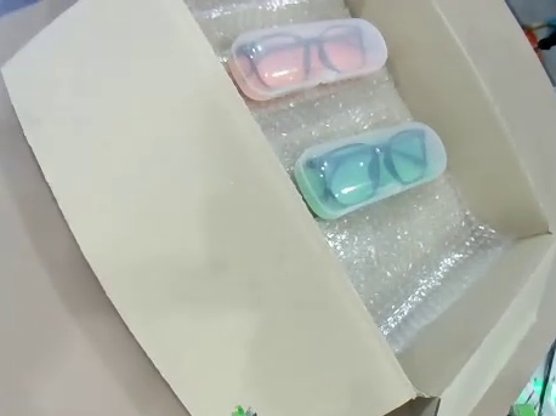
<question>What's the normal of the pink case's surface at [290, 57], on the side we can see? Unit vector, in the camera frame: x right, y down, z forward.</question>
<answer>(0.49, -0.09, -0.86)</answer>
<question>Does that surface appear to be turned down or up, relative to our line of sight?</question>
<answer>up</answer>
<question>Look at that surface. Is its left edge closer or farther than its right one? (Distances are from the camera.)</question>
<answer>closer</answer>
